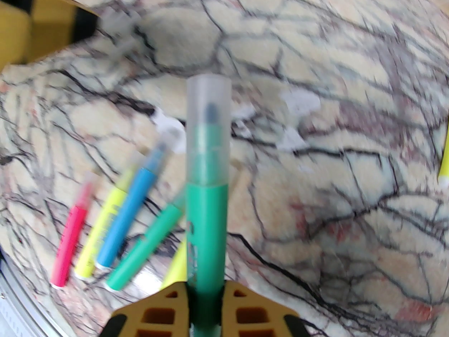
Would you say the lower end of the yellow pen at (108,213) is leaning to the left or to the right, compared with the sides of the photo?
To the left.

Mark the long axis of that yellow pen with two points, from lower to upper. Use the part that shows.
(78,278) and (143,148)

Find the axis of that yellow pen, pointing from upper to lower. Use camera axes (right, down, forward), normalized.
(-0.46, 0.87, -0.18)

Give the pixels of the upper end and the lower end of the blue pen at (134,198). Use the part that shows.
(173,127) and (100,269)

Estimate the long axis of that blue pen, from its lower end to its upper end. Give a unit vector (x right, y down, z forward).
(0.44, -0.88, 0.21)

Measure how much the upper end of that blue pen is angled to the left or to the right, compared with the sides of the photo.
28° to the right.

